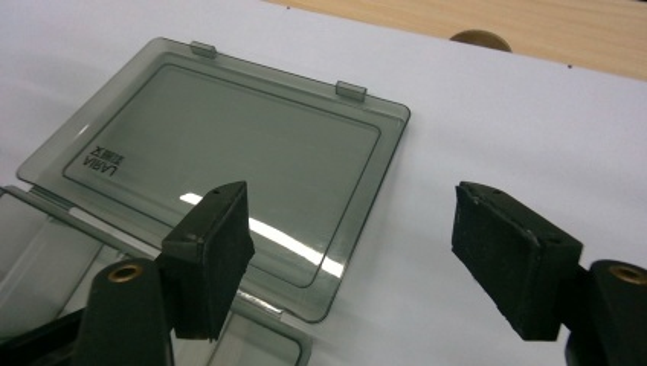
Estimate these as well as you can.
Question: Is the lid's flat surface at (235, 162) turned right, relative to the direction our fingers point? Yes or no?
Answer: no

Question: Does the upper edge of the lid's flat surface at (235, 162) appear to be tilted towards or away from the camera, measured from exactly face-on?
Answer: away

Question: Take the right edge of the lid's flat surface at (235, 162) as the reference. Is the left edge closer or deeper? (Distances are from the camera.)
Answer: deeper

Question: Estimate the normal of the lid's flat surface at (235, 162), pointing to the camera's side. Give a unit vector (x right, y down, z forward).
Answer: [-0.12, -0.37, -0.92]

